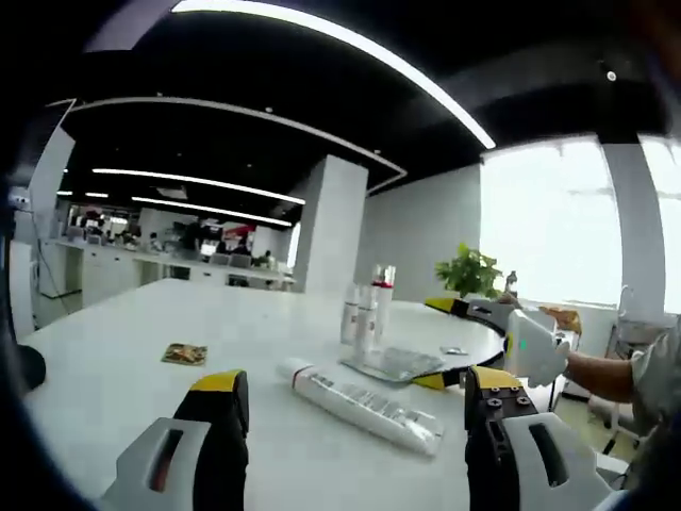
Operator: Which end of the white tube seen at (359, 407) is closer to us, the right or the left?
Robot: The right end.
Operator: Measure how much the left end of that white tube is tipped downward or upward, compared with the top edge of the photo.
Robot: Upward by 25°.
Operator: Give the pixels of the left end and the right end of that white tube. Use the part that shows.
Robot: (280, 364) and (442, 438)
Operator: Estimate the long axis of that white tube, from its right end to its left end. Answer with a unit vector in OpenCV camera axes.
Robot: [-0.83, -0.18, 0.53]
